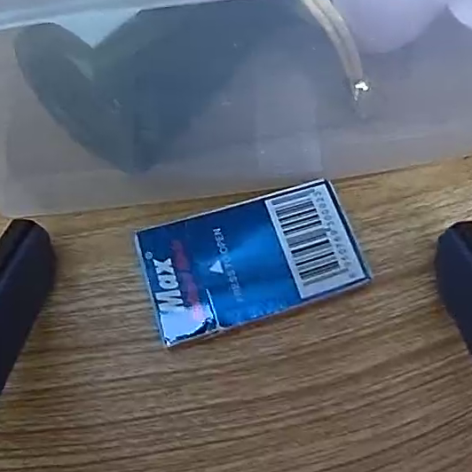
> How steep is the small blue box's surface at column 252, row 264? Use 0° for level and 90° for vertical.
0°
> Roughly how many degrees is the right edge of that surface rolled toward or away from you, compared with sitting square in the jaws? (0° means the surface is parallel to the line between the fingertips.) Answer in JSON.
{"direction": "away", "degrees": 1}
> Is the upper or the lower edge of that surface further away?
the upper edge
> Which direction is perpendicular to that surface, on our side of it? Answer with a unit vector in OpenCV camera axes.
[0.02, -0.35, -0.94]
